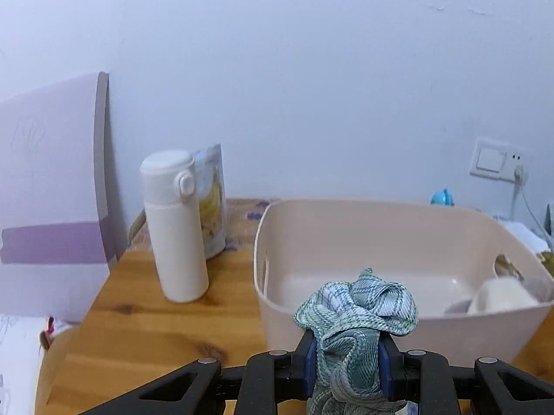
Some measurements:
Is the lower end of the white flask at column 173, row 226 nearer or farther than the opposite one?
farther
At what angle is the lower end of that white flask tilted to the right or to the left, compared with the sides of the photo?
8 degrees to the right
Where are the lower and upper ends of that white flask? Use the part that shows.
column 187, row 302 and column 166, row 150
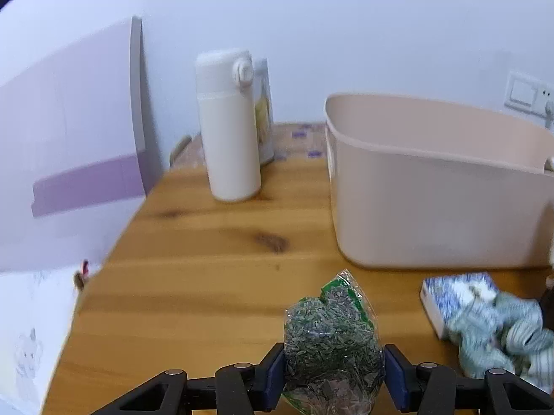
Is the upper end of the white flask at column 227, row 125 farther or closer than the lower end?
closer
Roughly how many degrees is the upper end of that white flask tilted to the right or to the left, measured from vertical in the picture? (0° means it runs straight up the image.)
5 degrees to the left
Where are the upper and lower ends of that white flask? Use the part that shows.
column 223, row 50 and column 236, row 201
